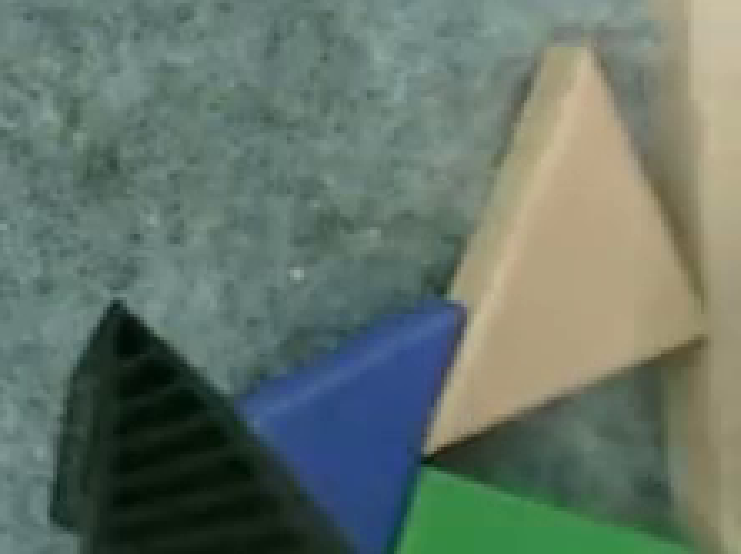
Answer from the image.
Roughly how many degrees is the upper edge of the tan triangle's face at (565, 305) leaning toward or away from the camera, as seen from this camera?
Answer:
Toward by 6 degrees
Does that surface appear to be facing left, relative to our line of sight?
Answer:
No
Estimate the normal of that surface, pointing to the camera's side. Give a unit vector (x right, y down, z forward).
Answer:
[0.39, 0.08, -0.92]
